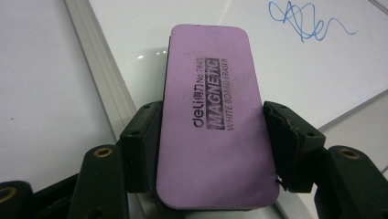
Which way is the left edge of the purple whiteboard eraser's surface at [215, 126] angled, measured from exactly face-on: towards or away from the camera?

towards

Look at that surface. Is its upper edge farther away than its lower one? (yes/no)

yes

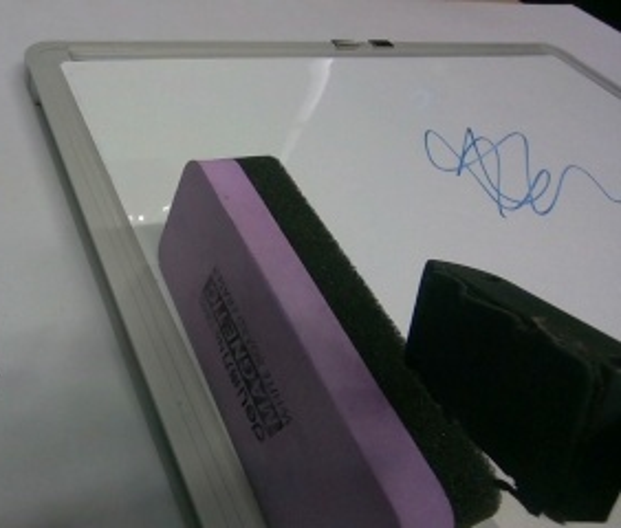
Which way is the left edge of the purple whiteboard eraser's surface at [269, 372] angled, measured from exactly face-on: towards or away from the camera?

away

